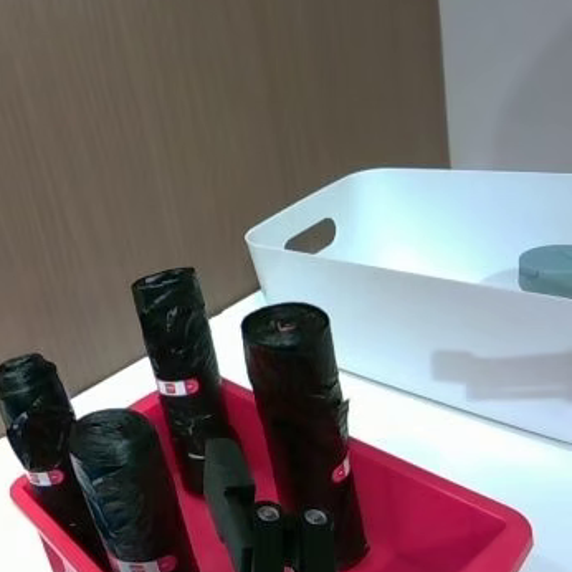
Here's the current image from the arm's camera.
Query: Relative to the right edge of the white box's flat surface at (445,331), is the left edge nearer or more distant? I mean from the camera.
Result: more distant
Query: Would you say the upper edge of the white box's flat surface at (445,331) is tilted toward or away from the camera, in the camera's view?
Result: toward
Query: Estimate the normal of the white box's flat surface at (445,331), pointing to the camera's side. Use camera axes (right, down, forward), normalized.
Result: [-0.63, 0.50, -0.59]
